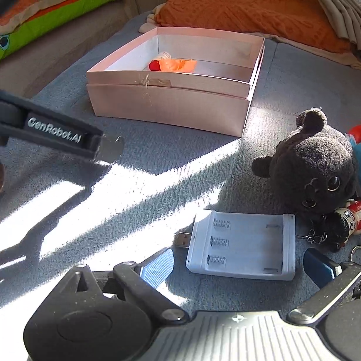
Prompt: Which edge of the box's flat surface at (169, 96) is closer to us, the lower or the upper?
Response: Upper

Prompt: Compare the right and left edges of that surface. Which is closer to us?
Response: Right

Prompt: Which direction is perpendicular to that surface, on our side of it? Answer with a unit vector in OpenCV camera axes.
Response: x=-0.31, y=0.74, z=-0.60

